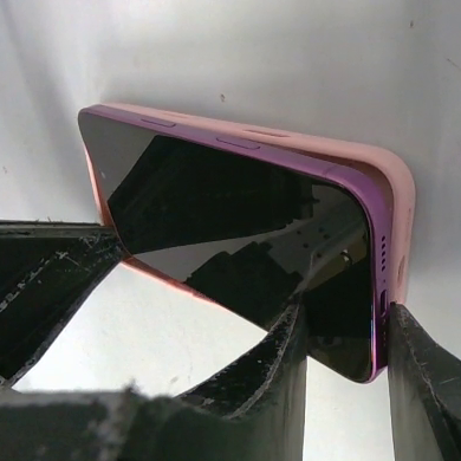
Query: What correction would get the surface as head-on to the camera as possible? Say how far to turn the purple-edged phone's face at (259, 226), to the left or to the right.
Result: Turn it to the right by 48°.
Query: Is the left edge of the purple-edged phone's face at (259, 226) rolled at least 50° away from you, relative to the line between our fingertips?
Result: Nope.
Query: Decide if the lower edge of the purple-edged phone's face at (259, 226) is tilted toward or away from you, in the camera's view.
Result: Away from me.
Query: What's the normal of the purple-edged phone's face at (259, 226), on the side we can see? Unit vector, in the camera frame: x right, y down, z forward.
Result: x=-0.75, y=0.30, z=-0.59
